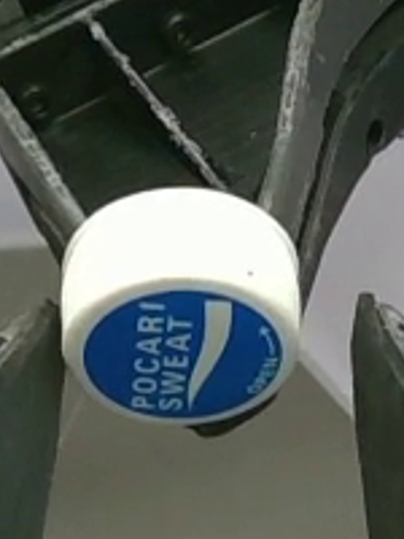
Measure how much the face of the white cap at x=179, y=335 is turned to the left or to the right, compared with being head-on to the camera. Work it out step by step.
Normal (right, down, forward): x=0.05, y=0.74, z=-0.68
Result: 3° right.
